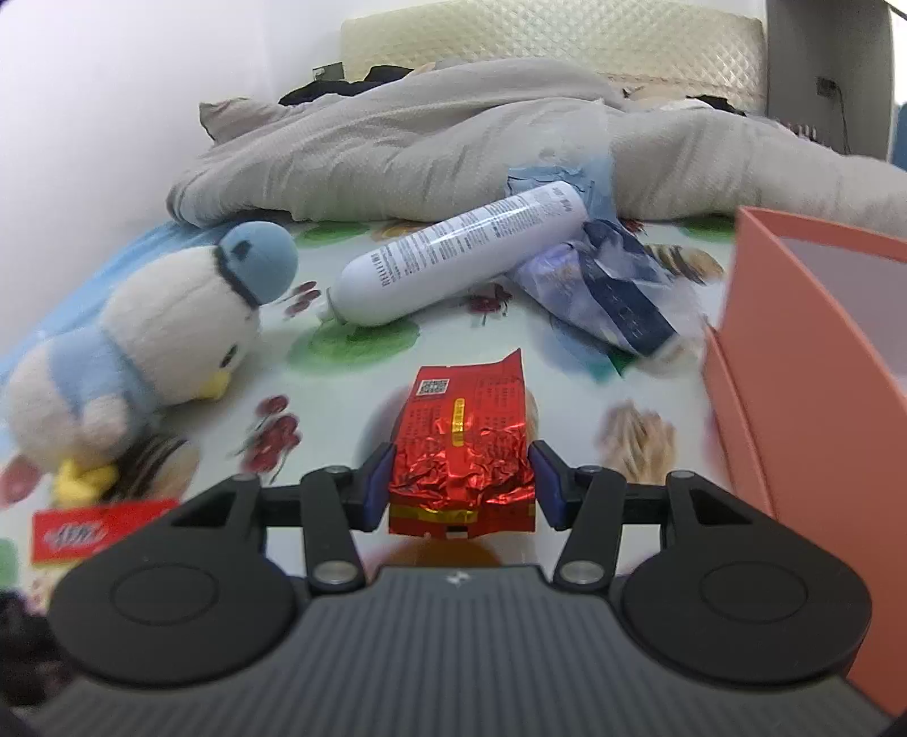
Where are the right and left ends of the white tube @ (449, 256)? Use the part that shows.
(582, 200) and (319, 318)

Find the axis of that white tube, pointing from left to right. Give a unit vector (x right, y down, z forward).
(0.90, -0.43, 0.04)

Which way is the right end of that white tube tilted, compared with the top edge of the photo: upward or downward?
Up.

